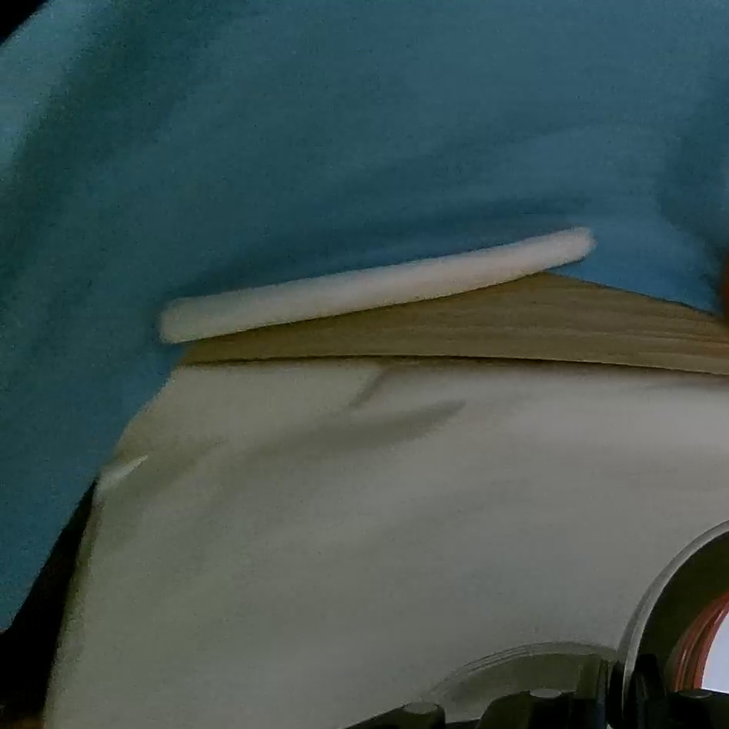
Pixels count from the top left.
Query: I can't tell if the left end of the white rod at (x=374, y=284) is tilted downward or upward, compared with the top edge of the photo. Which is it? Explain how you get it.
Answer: Ends: left (x=160, y=341); right (x=595, y=256)
Result: Downward.
